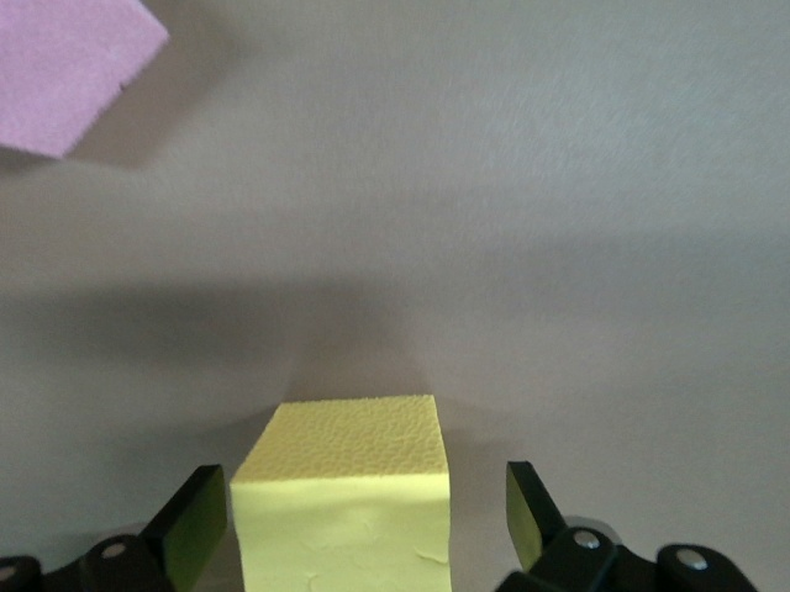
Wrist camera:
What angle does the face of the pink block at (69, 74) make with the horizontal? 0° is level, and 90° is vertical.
89 degrees
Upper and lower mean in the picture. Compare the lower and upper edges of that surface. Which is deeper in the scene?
lower
